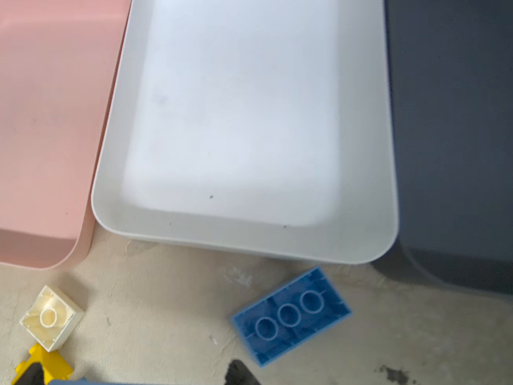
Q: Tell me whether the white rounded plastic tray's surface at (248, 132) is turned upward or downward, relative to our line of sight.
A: upward
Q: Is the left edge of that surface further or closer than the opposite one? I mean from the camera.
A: closer
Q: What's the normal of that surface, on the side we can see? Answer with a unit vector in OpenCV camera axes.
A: (0.23, -0.39, -0.89)
